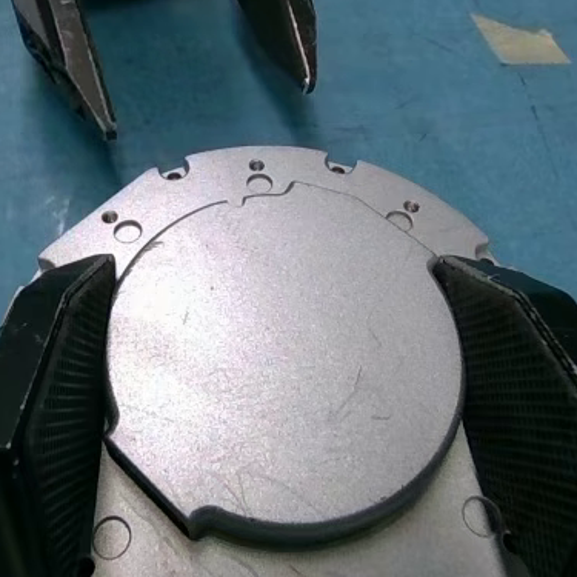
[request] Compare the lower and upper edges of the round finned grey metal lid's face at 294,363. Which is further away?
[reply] upper
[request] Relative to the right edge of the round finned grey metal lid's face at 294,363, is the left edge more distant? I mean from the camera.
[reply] no
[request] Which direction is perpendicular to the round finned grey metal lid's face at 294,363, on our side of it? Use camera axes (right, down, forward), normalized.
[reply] [0.11, -0.56, -0.82]
